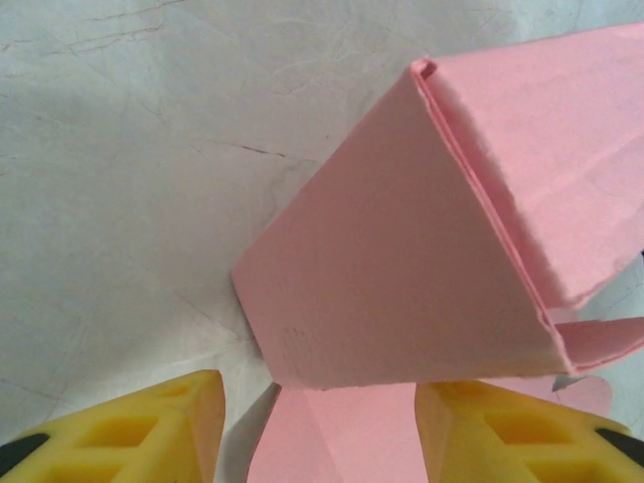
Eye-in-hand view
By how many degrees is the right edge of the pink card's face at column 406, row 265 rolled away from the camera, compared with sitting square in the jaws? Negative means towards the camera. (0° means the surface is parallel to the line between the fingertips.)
-51
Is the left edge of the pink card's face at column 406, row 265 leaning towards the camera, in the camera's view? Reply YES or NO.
NO
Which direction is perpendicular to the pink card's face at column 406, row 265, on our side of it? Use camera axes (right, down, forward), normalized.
x=-0.76, y=0.29, z=-0.58
